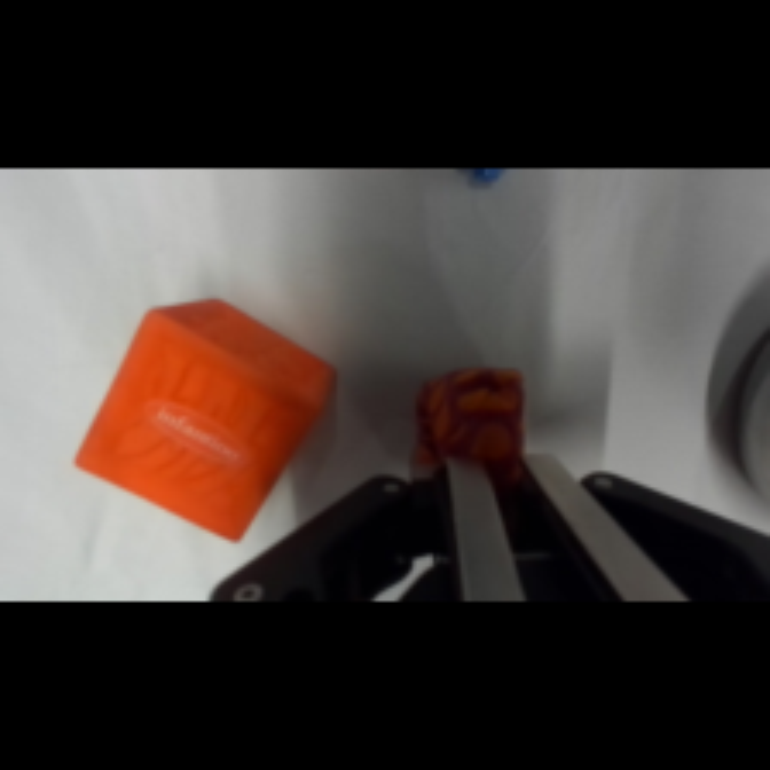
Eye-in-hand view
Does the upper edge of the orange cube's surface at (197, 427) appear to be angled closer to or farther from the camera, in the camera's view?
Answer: closer to the camera
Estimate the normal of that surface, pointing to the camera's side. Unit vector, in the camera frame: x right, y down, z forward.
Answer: [0.05, 0.26, -0.96]
